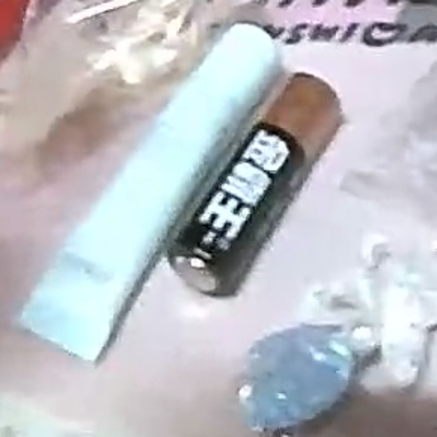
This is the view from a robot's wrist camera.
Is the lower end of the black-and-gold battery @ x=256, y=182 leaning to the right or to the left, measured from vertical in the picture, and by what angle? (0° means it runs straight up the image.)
33 degrees to the left
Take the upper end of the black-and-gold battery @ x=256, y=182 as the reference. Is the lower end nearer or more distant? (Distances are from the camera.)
Nearer
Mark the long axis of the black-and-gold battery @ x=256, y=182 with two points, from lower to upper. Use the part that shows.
x=191, y=285 and x=325, y=81
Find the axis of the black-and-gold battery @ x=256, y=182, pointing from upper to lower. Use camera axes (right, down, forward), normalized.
[-0.51, 0.72, -0.47]
